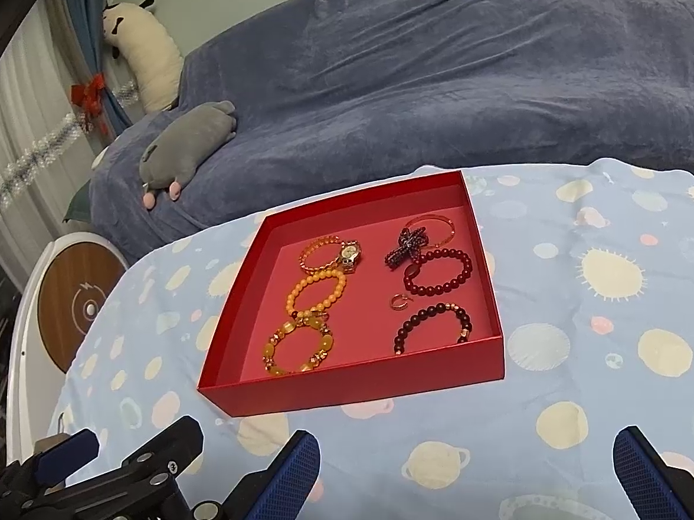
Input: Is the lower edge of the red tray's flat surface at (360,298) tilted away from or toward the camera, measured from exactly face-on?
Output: Toward the camera.
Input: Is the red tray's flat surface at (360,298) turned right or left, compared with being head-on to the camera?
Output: Left.
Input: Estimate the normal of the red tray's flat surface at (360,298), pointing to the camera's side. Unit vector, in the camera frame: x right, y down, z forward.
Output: (-0.34, -0.75, -0.57)
